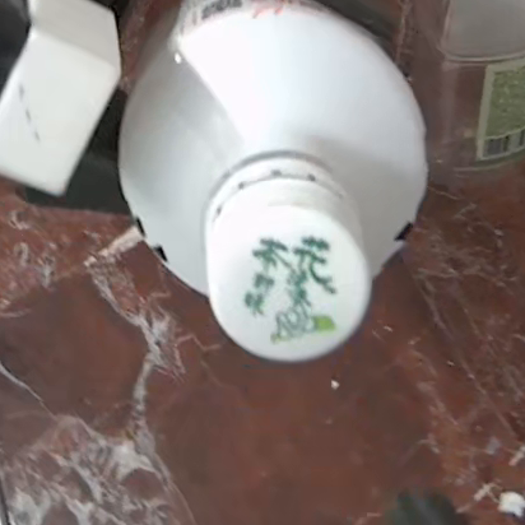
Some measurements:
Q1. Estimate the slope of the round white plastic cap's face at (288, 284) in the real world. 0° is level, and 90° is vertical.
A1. 54°

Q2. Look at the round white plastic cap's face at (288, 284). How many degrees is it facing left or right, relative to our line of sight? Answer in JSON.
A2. {"direction": "right", "degrees": 4}

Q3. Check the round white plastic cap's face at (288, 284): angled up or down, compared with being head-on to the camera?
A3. down

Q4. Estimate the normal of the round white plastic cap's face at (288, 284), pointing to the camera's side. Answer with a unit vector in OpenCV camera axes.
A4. (0.04, 0.48, -0.88)

